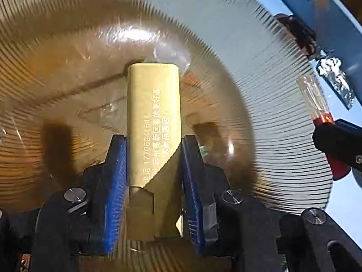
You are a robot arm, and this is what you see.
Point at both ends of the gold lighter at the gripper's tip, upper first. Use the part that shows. (156, 63) and (152, 240)
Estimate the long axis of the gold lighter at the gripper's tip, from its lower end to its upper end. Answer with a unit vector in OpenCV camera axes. (-0.01, -0.98, 0.18)
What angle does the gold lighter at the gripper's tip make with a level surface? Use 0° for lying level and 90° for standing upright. 11°
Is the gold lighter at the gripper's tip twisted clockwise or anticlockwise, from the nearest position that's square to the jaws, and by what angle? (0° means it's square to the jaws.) 2° clockwise
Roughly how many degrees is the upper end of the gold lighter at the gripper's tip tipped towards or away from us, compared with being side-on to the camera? 7° away
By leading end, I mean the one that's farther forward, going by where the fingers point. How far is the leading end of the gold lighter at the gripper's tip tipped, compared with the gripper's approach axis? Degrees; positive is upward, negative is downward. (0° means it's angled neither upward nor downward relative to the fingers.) 51
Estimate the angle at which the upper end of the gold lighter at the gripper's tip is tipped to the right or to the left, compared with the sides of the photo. 1° right
